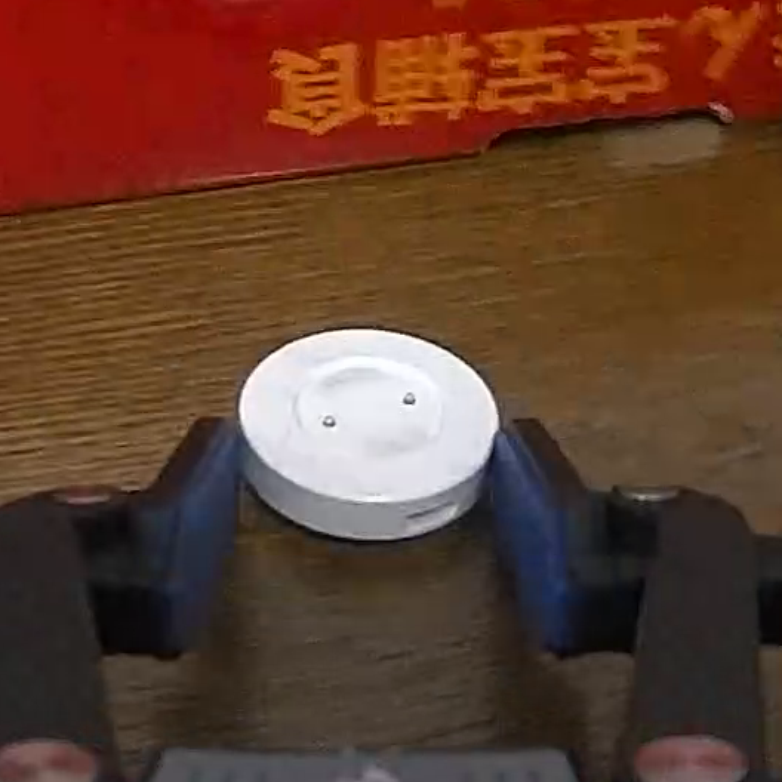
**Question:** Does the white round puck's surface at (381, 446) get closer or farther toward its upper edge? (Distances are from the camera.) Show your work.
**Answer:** Normal (right, down, forward): [0.01, -0.59, -0.81]
Result: farther

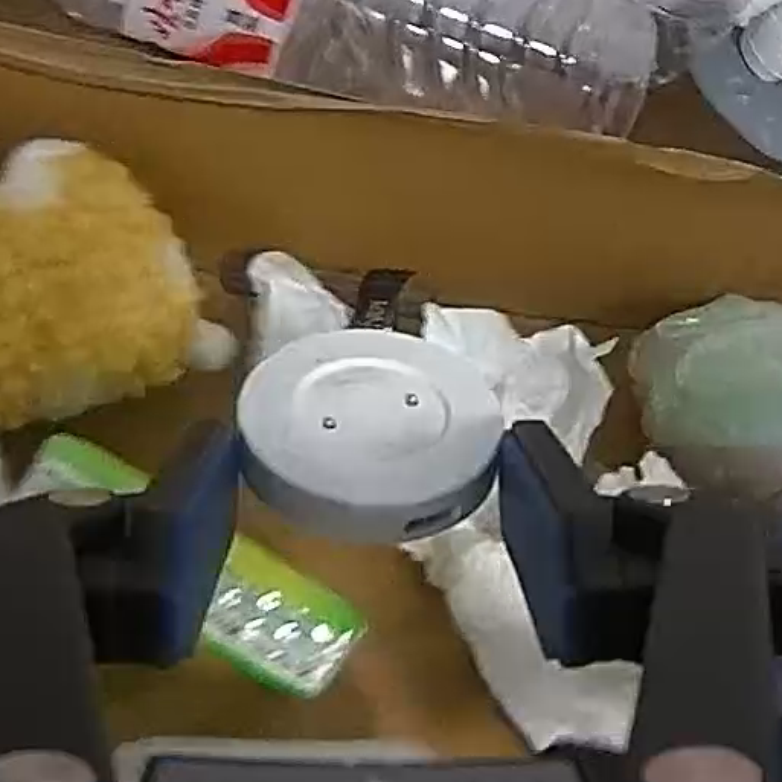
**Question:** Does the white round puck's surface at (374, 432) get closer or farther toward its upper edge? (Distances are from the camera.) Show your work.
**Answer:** Normal (right, down, forward): [0.02, -0.68, -0.74]
Result: farther

